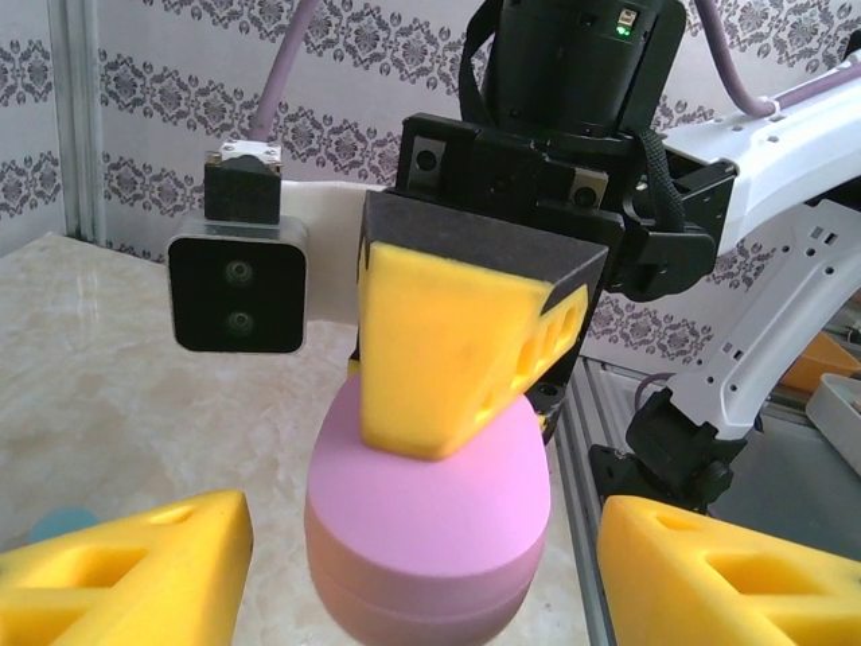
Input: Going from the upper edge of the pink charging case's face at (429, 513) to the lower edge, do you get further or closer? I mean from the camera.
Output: closer
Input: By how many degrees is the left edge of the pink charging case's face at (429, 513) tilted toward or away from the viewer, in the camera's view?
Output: toward by 6 degrees
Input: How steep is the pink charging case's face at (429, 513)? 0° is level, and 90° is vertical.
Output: 11 degrees
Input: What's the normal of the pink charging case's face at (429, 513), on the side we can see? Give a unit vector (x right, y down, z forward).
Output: [0.09, -0.81, -0.58]
